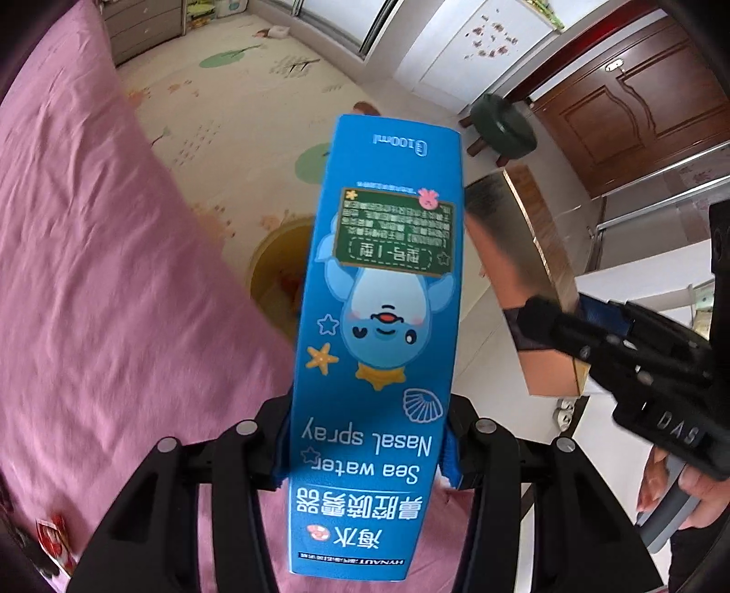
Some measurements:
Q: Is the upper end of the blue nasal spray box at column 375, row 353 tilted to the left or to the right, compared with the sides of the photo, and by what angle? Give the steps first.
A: Ends: upper column 404, row 119; lower column 338, row 581
Result: to the right by 8°
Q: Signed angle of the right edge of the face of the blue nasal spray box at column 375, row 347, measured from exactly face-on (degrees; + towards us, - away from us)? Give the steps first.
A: Normal (right, down, forward): x=0.04, y=-0.12, z=-0.99
Result: -5
